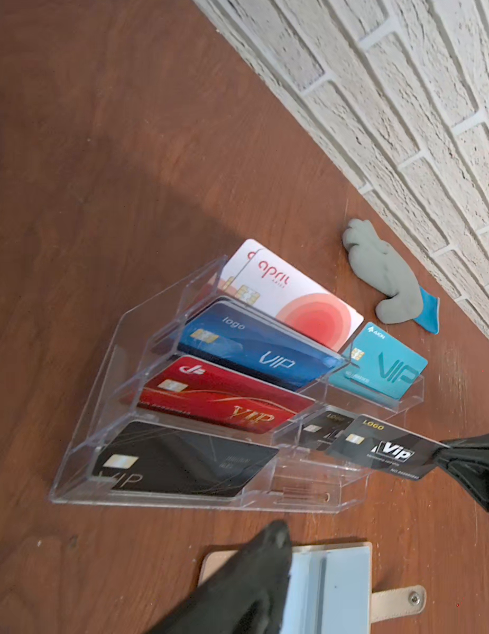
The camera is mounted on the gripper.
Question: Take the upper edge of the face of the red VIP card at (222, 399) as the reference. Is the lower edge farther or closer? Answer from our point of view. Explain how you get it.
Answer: Normal (right, down, forward): (-0.06, 0.77, -0.64)
Result: Farther.

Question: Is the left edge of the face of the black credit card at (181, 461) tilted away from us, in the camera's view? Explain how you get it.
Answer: Normal (right, down, forward): (0.13, 0.58, -0.80)
Result: No.

